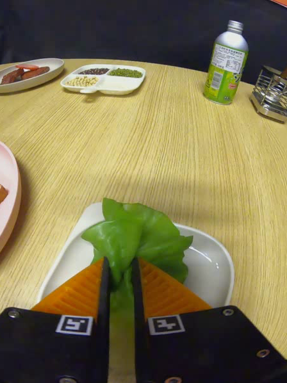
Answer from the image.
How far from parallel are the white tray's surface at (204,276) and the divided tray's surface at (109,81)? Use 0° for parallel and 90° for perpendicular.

5 degrees

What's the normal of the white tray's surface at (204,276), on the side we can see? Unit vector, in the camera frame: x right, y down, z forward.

x=0.01, y=-0.47, z=-0.88

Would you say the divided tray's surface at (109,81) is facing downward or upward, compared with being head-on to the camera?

upward

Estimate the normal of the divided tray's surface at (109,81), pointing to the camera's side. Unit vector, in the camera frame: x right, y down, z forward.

x=0.08, y=-0.52, z=-0.85

